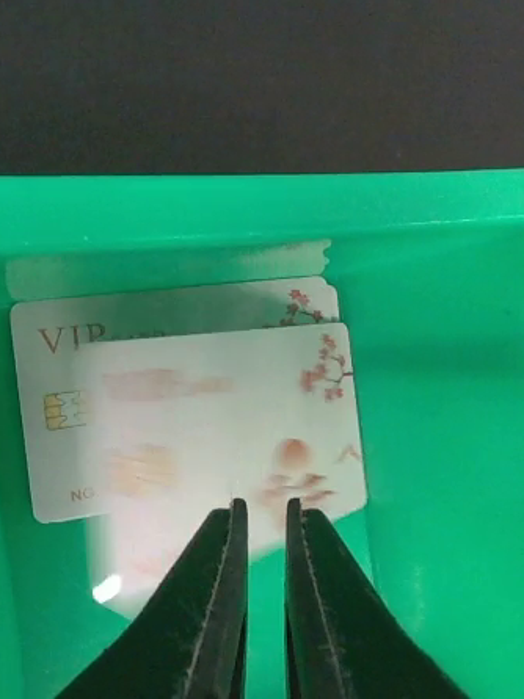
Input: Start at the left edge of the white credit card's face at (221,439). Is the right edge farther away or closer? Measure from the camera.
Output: farther away
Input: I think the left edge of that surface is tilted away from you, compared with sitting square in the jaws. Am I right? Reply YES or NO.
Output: NO
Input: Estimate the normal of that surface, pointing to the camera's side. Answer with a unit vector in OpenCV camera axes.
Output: (0.34, -0.01, -0.94)
